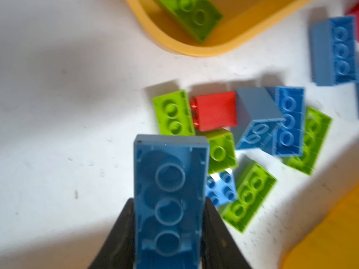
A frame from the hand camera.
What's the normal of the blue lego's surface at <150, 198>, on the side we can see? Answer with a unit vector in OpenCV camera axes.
(0.10, 0.21, -0.97)
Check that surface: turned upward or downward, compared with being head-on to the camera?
Down.
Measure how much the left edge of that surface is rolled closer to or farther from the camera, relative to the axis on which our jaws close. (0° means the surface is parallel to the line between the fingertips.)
1 degree closer.
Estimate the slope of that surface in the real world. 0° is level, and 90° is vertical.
8 degrees.
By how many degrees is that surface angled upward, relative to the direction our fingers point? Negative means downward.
24
